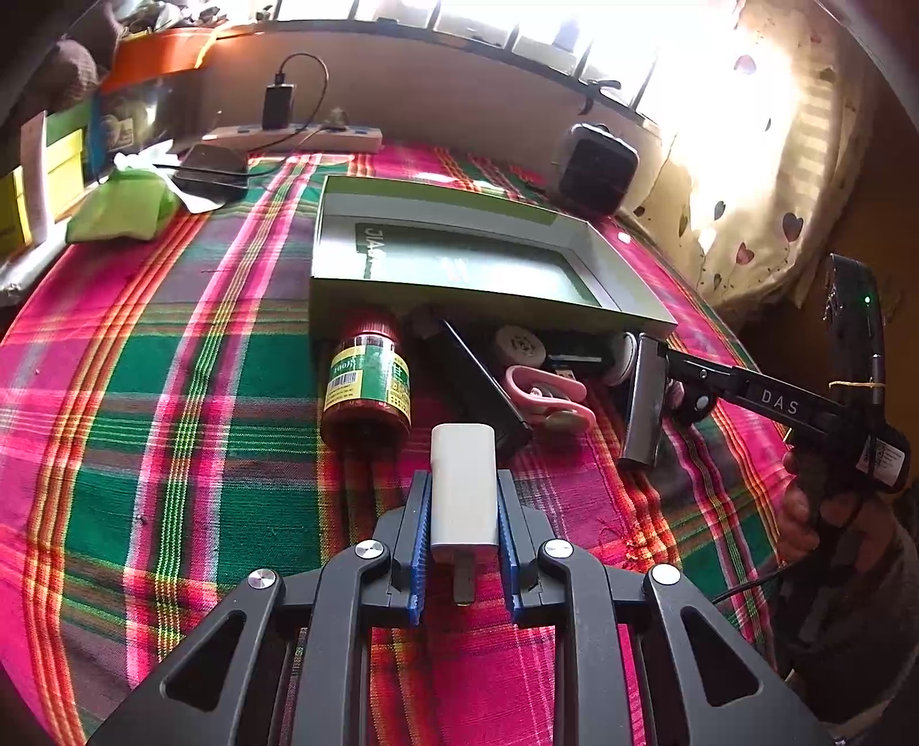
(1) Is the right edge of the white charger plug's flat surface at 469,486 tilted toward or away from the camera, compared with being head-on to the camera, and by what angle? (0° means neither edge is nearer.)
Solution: 6 degrees away
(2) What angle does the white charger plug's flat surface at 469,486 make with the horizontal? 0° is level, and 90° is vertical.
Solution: 13 degrees
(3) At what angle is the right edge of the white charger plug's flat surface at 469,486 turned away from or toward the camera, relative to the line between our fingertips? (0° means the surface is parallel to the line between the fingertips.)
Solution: 3 degrees away
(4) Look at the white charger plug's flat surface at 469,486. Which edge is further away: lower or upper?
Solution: Upper
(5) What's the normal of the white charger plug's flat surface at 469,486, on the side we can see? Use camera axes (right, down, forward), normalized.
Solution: x=0.08, y=-0.72, z=-0.69
